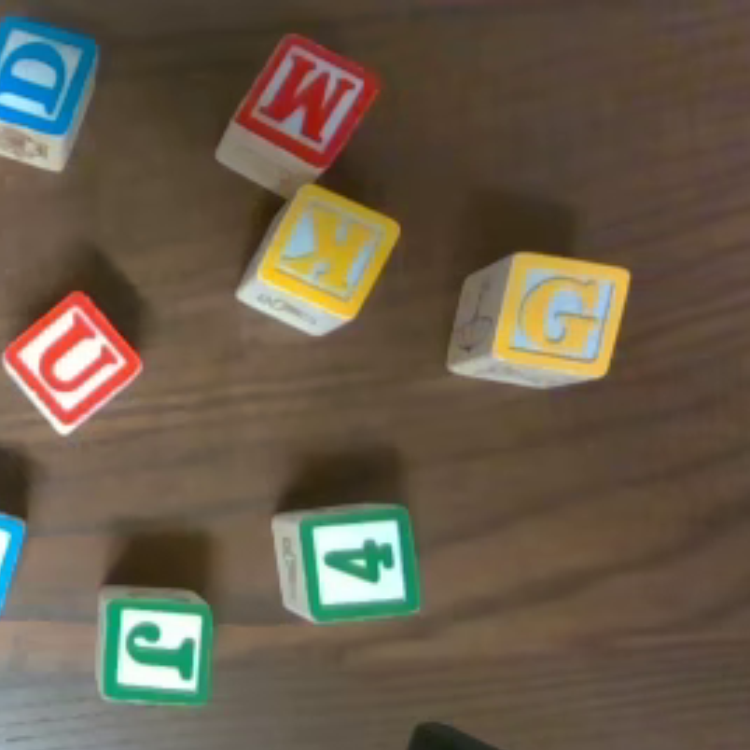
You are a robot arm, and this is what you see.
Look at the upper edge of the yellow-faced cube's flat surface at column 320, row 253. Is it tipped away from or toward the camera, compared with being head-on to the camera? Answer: away from the camera
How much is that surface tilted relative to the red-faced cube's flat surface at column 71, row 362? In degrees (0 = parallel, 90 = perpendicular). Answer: 1°
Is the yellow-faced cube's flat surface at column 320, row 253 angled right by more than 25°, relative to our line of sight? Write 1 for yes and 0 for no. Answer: 0
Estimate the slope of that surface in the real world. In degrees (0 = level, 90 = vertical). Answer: 1°
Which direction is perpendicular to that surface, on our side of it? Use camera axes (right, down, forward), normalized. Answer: (0.31, -0.10, -0.95)
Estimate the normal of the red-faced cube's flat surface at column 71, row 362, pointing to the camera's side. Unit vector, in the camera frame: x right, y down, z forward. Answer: (0.30, -0.11, -0.95)
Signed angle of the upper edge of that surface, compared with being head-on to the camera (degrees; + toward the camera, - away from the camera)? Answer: -8
